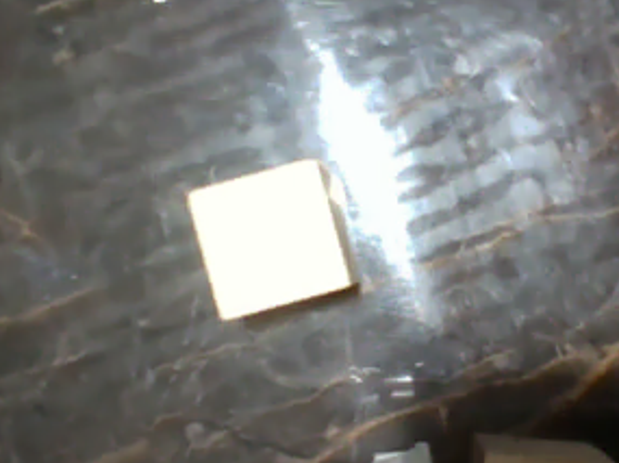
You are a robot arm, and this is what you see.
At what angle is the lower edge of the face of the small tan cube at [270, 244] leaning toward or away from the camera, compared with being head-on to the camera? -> 2° toward the camera
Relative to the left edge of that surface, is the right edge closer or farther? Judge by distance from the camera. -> Closer
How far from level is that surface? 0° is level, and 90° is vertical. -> 1°
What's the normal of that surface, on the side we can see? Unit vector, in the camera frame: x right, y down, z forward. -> [-0.11, -0.06, -0.99]
